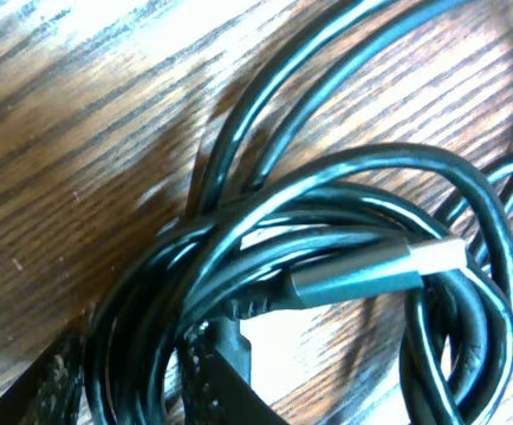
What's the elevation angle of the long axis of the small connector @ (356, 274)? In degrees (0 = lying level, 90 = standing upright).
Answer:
12 deg
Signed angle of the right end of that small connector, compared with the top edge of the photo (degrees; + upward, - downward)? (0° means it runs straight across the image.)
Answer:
14
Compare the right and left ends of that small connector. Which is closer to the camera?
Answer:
the left end
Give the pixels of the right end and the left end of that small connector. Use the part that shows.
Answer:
(466, 246) and (267, 296)
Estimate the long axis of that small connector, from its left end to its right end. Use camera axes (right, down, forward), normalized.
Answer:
x=0.95, y=-0.28, z=0.14
